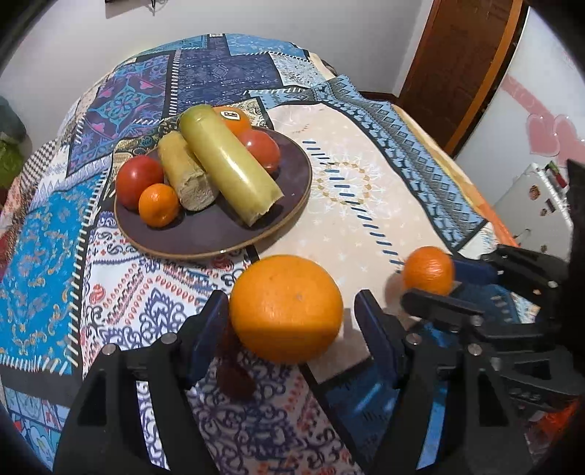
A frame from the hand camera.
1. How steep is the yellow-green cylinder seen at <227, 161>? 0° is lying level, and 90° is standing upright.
22°
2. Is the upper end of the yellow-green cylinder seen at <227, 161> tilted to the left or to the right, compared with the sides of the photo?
To the left
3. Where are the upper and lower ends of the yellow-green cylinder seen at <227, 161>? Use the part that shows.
<189, 108> and <266, 214>
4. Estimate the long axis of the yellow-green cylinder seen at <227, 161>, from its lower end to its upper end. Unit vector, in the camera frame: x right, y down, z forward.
(-0.60, -0.80, 0.01)
